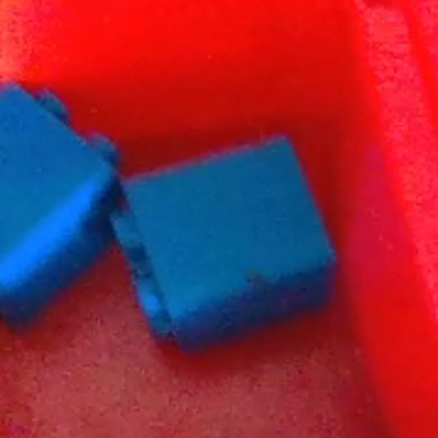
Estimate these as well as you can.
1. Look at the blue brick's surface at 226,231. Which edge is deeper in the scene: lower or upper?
The upper edge.
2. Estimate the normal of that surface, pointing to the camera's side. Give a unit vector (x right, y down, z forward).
x=-0.03, y=-0.39, z=-0.92
